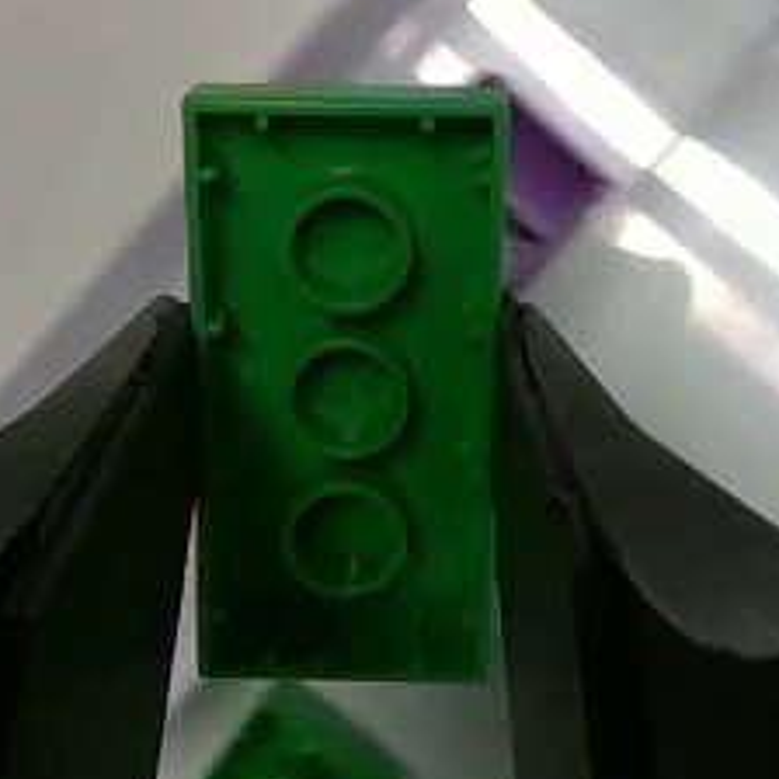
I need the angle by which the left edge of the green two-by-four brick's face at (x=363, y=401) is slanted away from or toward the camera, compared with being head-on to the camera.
3 degrees toward

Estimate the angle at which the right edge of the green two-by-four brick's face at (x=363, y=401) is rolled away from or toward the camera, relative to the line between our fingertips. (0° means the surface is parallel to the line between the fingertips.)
5 degrees away

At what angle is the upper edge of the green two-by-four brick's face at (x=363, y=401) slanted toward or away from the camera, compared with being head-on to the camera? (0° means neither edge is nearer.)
16 degrees toward

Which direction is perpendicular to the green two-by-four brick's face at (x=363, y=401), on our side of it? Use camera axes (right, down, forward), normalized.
x=0.07, y=0.27, z=-0.96

